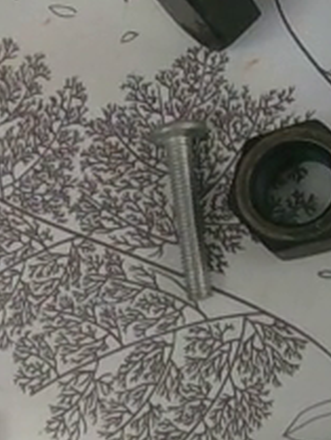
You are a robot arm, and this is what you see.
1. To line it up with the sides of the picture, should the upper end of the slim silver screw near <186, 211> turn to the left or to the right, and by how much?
turn it to the right by 8 deg
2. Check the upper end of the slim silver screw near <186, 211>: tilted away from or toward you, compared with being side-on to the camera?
away from me
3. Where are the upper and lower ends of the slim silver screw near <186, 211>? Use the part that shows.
<174, 122> and <198, 299>
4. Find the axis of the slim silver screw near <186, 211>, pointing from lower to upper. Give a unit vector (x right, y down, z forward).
x=-0.13, y=-0.98, z=0.15
